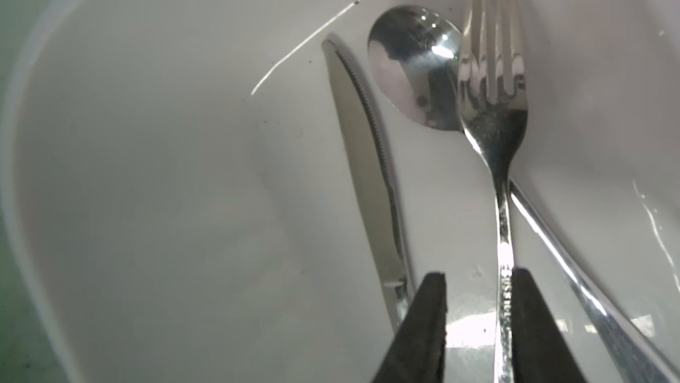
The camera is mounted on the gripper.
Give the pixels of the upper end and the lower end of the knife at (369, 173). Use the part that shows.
(336, 37) and (406, 324)
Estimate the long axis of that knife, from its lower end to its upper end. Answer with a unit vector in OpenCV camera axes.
(-0.28, -0.94, -0.19)
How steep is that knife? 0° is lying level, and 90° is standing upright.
2°.
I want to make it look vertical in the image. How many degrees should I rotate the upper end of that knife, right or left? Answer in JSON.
{"turn": "right", "degrees": 14}
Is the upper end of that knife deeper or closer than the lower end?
Closer.
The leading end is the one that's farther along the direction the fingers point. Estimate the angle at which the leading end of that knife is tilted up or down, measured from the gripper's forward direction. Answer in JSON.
{"direction": "up", "degrees": 65}
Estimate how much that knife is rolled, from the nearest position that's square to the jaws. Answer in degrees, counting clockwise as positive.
-15
